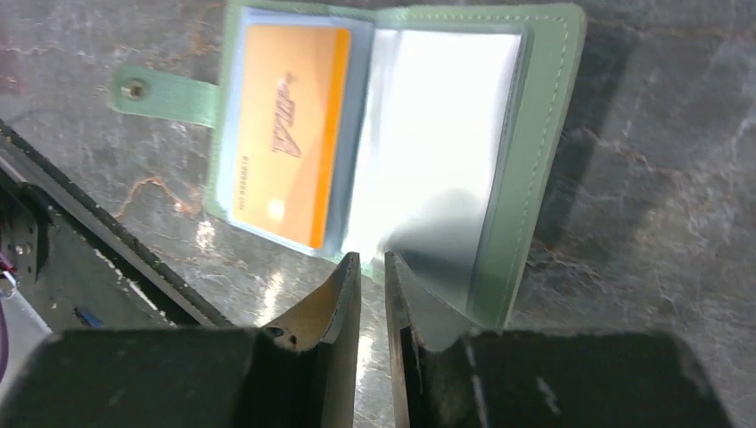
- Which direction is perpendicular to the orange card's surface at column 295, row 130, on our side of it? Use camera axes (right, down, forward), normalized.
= x=-0.47, y=0.15, z=-0.87
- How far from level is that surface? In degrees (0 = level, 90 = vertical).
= 2 degrees
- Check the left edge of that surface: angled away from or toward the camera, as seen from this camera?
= away from the camera
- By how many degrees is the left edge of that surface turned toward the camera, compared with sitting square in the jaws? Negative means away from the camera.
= -28
